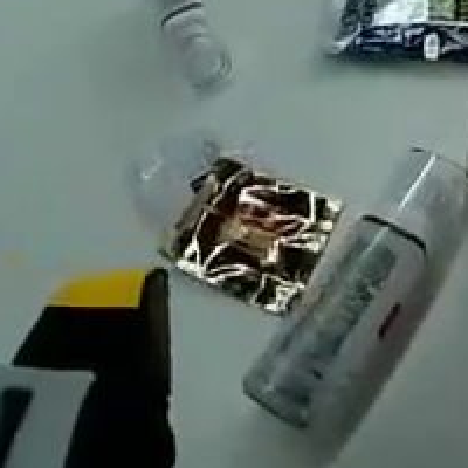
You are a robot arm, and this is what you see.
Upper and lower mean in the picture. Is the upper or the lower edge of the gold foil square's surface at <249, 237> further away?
upper
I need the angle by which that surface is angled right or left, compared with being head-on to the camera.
11 degrees left
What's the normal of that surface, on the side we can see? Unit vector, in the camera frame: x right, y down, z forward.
[-0.19, -0.46, -0.87]
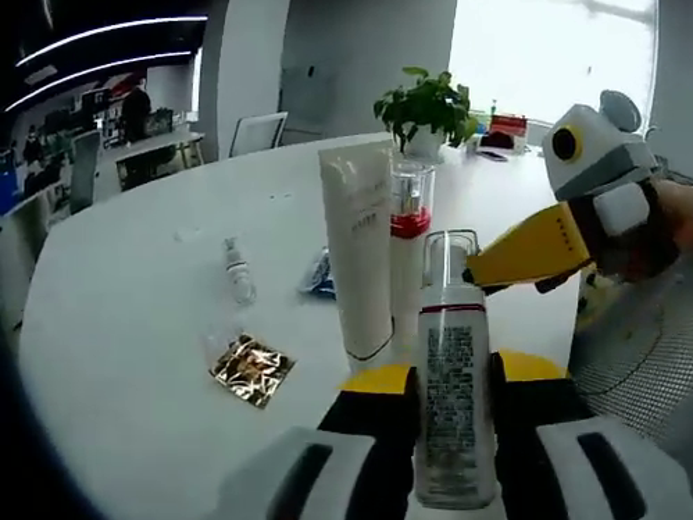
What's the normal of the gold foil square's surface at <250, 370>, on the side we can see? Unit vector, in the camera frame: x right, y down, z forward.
[-0.01, -0.84, -0.54]
